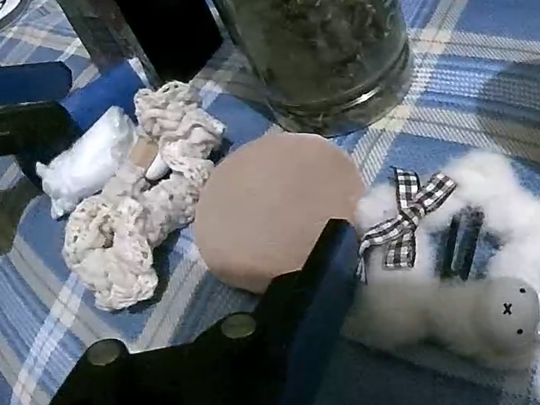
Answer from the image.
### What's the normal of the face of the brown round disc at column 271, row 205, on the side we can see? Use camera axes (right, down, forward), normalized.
[-0.38, -0.54, -0.75]

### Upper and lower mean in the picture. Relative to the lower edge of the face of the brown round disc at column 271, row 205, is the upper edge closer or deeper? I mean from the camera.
deeper

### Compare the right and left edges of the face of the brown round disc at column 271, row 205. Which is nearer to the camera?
right

